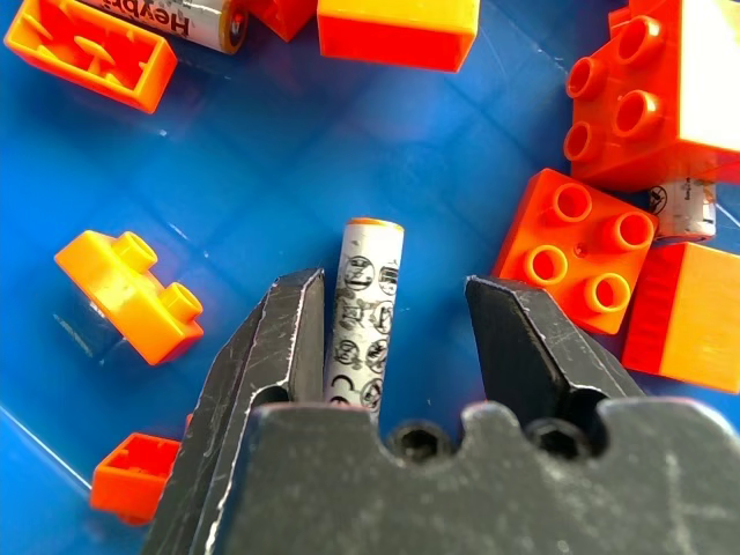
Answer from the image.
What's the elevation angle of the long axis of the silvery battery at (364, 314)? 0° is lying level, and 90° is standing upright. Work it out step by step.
Ends: upper (377, 219); lower (351, 412)
Axis, lower to upper (right, down, forward): (0.14, -0.99, 0.05)
Up: (0.07, -0.07, -1.00)
Result: 2 degrees
